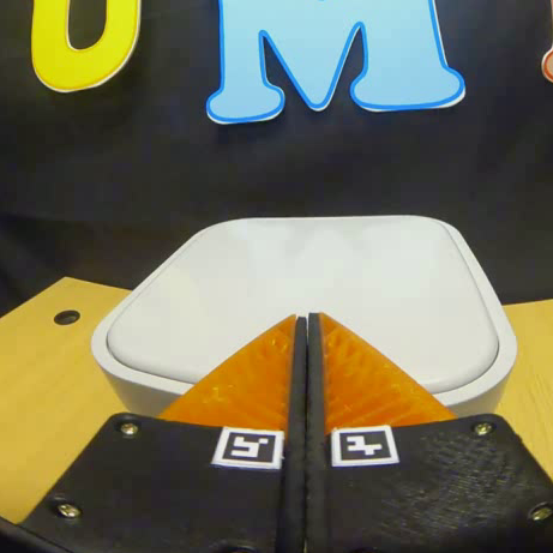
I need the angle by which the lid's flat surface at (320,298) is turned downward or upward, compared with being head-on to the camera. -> up by 56°
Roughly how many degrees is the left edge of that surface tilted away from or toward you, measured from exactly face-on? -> away by 3°
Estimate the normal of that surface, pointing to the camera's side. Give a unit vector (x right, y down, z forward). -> x=-0.08, y=-0.86, z=-0.51
